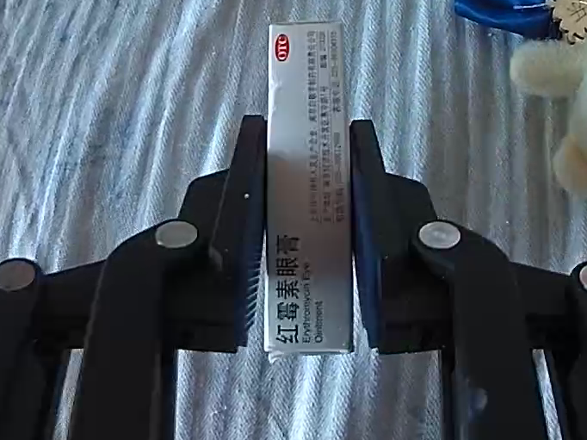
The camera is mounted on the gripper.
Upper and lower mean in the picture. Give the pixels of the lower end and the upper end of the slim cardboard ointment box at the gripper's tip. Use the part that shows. (x=313, y=356) and (x=305, y=22)
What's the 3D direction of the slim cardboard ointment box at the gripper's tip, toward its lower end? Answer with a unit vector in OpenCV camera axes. [0.01, 0.98, -0.21]
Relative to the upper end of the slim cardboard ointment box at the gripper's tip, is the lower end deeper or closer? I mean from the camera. Closer.
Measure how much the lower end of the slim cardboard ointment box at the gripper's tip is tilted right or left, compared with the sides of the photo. Right by 1°.
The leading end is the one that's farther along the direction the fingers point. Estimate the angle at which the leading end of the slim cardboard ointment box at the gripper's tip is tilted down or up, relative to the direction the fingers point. Up by 39°.
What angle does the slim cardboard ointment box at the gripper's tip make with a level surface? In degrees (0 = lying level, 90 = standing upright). 4°.
